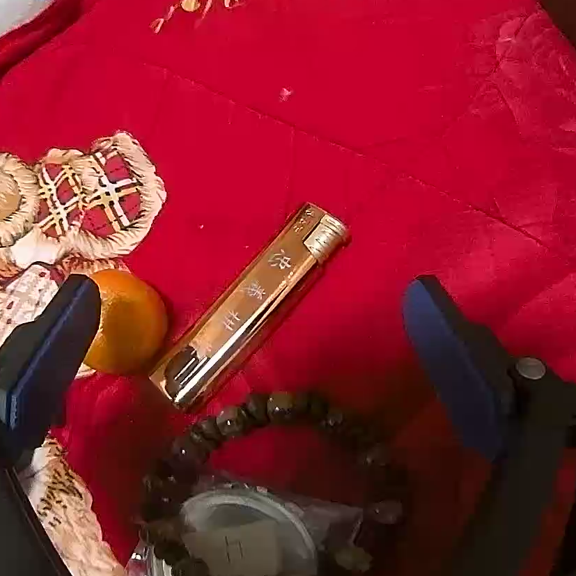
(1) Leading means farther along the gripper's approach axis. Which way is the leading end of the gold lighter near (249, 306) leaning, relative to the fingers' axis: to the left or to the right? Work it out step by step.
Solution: Ends: upper (331, 212); lower (164, 396)
Axis, lower to upper (right, down, forward): [0.64, -0.75, 0.13]
Fingers: [-0.08, -0.52, 0.85]
Result: To the right
